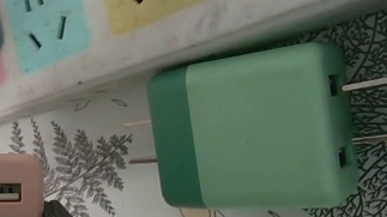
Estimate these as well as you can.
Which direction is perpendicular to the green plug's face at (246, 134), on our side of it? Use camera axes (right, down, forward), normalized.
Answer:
(-0.42, 0.08, -0.90)
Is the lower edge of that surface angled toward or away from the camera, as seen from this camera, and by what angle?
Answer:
Away by 7°
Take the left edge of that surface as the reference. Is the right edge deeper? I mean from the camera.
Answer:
No
